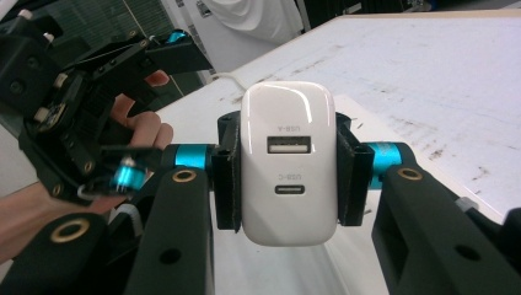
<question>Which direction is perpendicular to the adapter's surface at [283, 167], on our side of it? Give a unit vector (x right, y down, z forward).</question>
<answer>[-0.06, -0.04, -1.00]</answer>
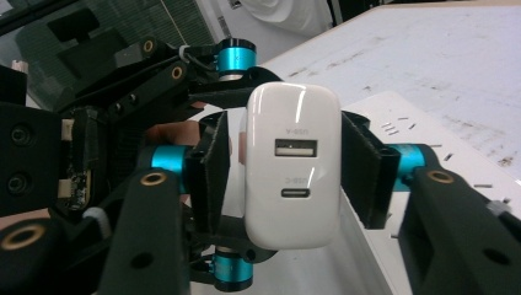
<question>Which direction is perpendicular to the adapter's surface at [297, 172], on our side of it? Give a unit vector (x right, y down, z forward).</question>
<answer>[0.16, 0.01, -0.99]</answer>
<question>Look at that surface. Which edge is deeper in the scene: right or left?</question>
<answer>right</answer>
